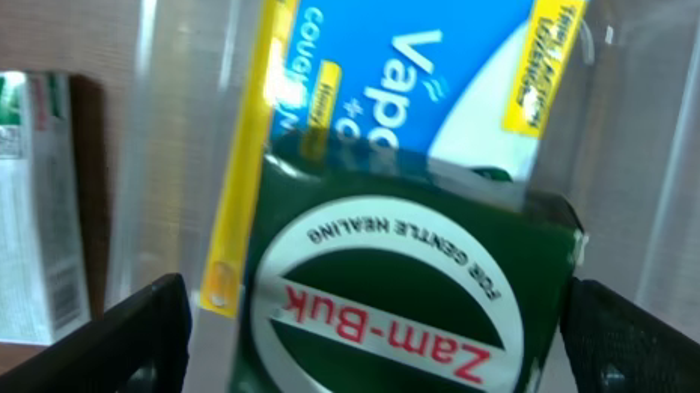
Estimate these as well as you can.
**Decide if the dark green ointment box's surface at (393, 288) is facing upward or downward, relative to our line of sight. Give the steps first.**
Normal (right, down, forward): [-0.25, 0.19, -0.95]
Result: Downward.

